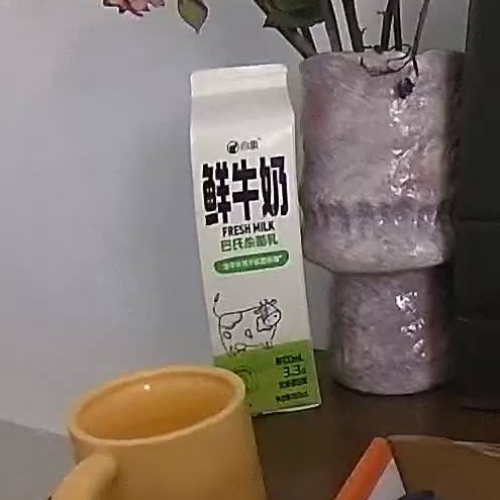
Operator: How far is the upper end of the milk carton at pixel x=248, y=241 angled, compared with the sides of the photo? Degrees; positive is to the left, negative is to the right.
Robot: 7
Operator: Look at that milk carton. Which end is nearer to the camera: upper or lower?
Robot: The upper end.
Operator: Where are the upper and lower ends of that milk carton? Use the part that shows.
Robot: x=234, y=66 and x=277, y=415
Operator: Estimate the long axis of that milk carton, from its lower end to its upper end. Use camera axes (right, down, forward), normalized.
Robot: [-0.14, -0.98, -0.15]
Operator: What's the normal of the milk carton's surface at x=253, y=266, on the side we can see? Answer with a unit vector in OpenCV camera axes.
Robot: [0.06, 0.16, -0.99]
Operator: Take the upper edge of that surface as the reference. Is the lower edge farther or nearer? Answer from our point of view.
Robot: Farther.
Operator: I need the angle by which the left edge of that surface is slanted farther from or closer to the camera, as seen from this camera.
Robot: 4 deg closer to the camera.
